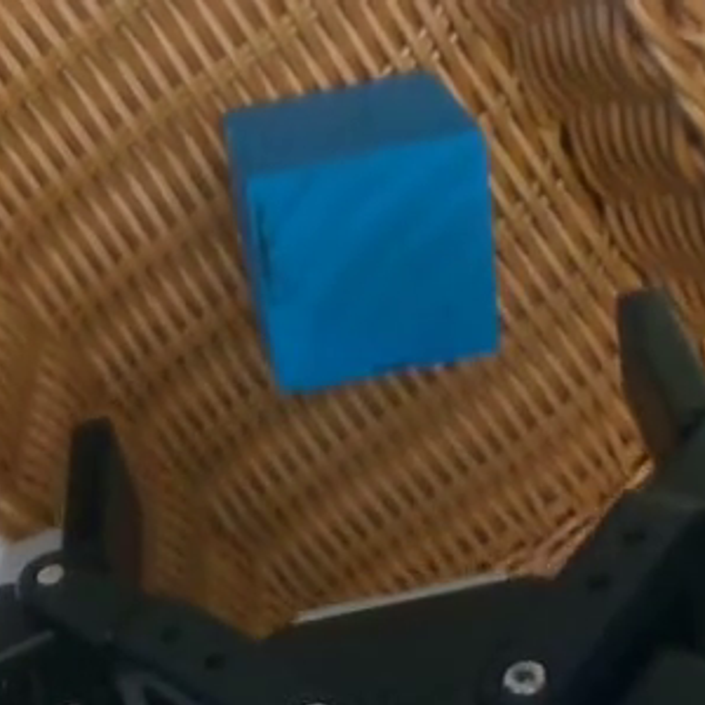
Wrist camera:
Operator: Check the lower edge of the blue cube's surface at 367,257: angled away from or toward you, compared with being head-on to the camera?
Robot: away
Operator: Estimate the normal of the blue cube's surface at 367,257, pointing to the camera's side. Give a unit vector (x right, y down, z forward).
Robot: (0.13, 0.44, -0.89)
